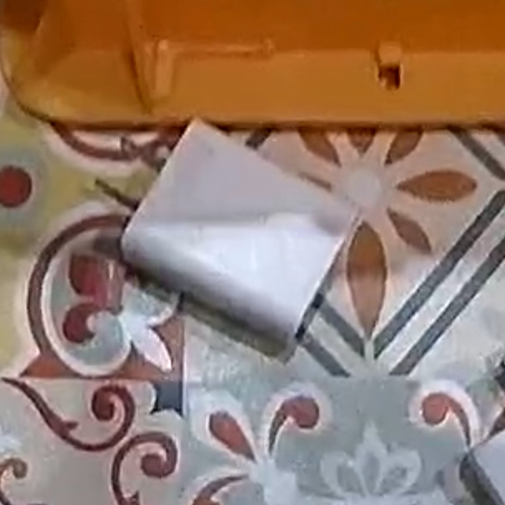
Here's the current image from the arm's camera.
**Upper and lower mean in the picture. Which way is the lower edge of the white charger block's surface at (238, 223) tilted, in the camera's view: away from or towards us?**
Towards.

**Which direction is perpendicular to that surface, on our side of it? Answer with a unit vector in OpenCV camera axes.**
(0.03, -0.24, -0.97)

